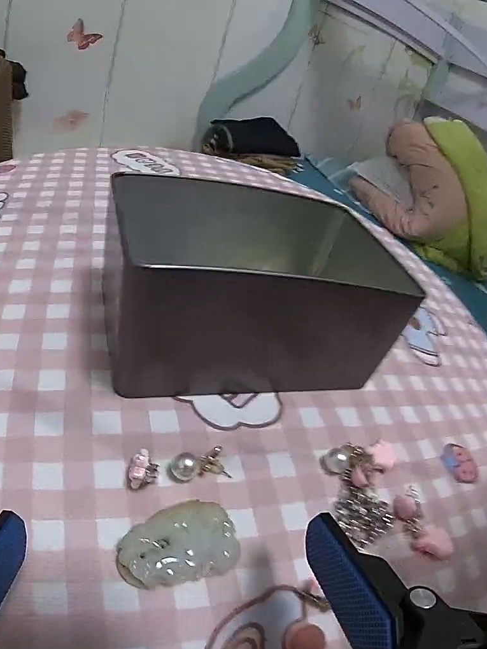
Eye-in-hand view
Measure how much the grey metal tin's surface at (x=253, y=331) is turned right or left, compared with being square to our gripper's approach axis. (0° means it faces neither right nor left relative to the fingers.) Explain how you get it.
Normal (right, down, forward): [0.29, 0.67, -0.69]
Fingers: [-0.20, -0.05, 0.98]
Result: right by 12°
